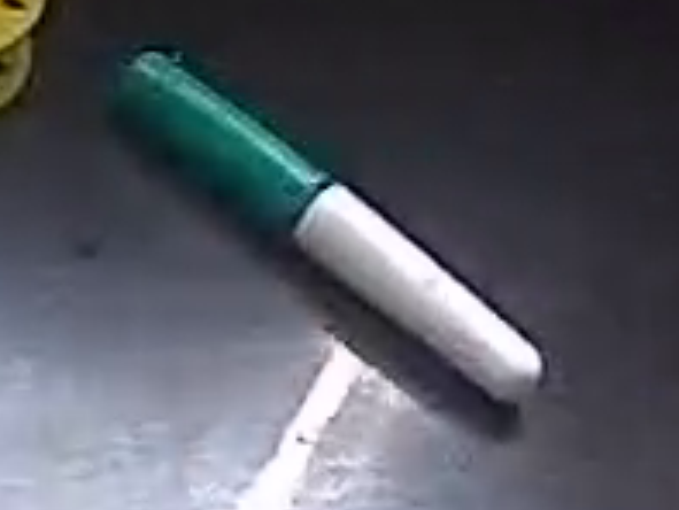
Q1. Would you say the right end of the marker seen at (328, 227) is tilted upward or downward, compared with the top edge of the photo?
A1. down

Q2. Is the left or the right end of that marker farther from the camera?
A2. left

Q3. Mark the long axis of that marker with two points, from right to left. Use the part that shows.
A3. (536, 386) and (117, 72)

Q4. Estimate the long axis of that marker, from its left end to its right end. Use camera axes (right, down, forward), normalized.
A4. (0.78, 0.58, -0.26)

